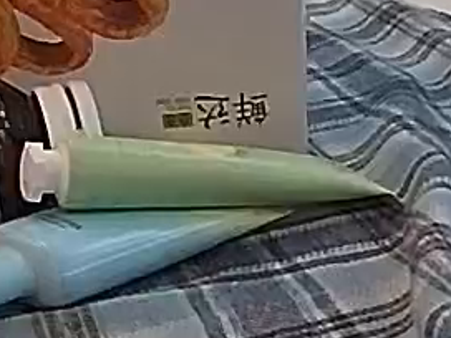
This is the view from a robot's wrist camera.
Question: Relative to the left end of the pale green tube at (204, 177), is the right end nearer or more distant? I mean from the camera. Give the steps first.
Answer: Ends: right (387, 184); left (21, 171)
Axis, left to right (right, down, forward): (0.93, 0.04, 0.36)
Result: More distant.

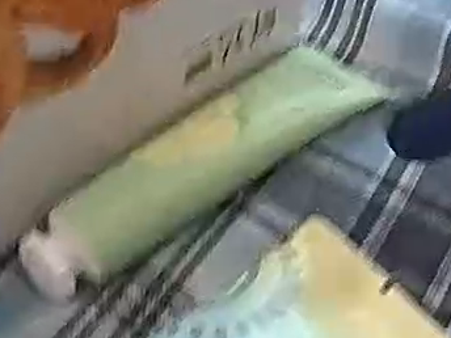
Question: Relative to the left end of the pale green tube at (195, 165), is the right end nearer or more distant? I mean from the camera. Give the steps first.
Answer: Ends: right (361, 55); left (31, 280)
Axis, left to right (right, down, forward): (0.70, -0.49, 0.52)
Result: More distant.

